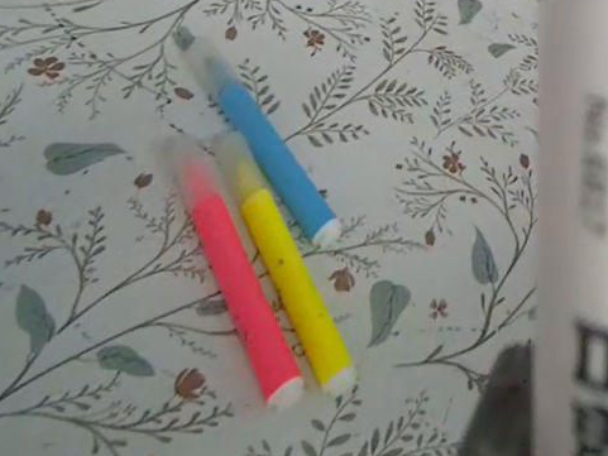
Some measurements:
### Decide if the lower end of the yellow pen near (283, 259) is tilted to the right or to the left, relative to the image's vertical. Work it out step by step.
Ends: lower (342, 388); upper (226, 135)
Result: to the right

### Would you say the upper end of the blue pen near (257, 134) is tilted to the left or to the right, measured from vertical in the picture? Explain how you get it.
Ends: upper (180, 24); lower (332, 241)
Result: to the left

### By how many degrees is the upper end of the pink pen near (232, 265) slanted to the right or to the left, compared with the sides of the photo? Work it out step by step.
Ends: upper (178, 133); lower (287, 403)
Result: to the left by 22 degrees

